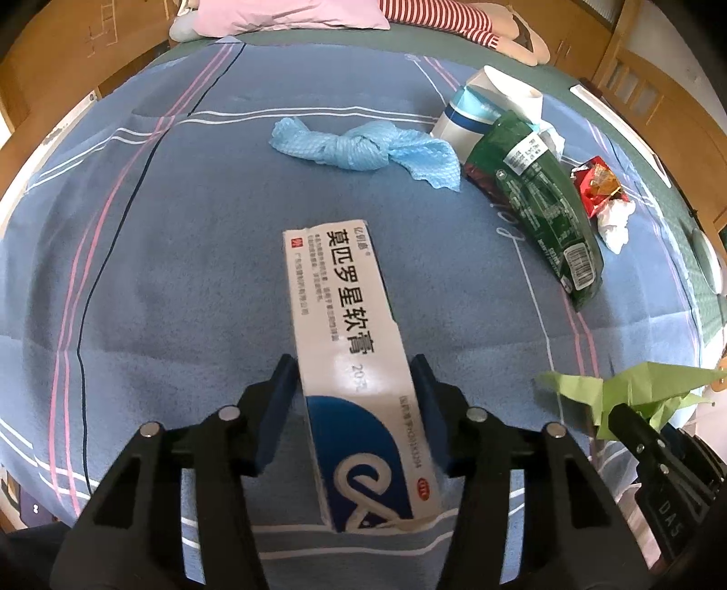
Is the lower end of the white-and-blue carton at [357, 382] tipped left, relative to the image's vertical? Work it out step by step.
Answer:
Ends: lower [389, 538]; upper [326, 222]
Result: No
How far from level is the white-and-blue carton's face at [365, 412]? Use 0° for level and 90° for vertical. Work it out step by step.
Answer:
Normal (right, down, forward): [0.04, -0.47, -0.88]
Up: [0.12, -0.42, -0.90]
Result: 6°
